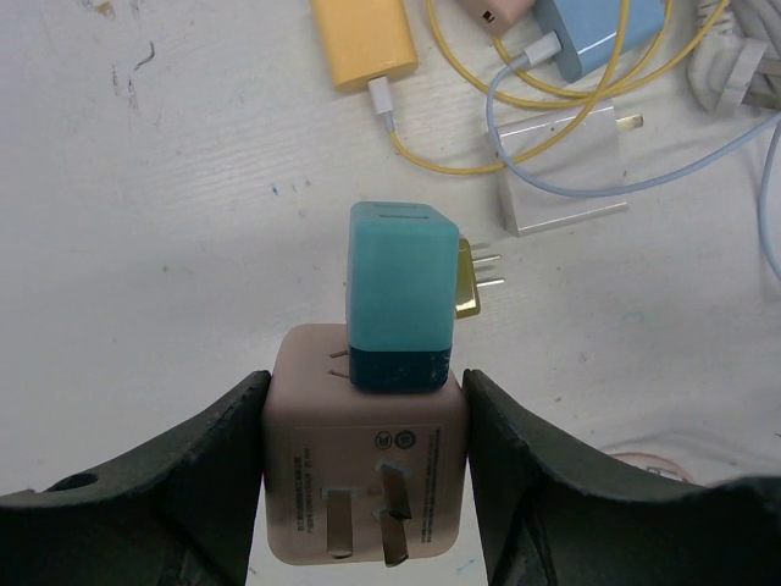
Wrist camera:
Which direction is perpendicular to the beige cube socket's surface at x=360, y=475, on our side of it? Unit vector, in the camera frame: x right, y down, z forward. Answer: x=0.10, y=0.27, z=-0.96
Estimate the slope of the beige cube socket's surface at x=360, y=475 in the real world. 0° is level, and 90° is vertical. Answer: 7°.
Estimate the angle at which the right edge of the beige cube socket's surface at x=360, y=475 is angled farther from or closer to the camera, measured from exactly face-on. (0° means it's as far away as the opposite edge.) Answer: 3° farther.
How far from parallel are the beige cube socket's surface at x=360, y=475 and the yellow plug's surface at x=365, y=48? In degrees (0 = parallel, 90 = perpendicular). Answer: 8°.
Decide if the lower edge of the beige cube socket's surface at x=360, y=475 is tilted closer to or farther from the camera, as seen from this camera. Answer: Farther.
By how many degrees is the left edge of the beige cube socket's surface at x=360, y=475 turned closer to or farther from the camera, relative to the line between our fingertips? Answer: 6° closer.
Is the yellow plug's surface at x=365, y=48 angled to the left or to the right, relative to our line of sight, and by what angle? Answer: 5° left.
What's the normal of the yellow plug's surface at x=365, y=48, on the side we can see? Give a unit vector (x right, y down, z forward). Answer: x=-0.03, y=0.24, z=-0.97
